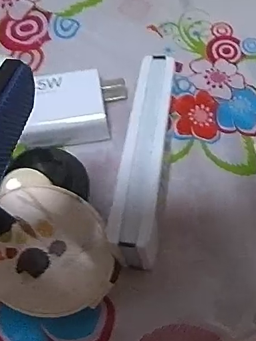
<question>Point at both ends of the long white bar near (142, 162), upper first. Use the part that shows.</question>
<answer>(156, 54) and (128, 268)</answer>
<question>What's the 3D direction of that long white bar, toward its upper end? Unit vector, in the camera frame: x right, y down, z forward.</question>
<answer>(0.14, -0.88, 0.45)</answer>
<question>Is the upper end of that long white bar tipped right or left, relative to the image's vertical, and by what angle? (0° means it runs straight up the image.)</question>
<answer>right by 7 deg</answer>
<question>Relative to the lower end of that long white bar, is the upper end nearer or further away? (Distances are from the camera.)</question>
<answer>further away</answer>
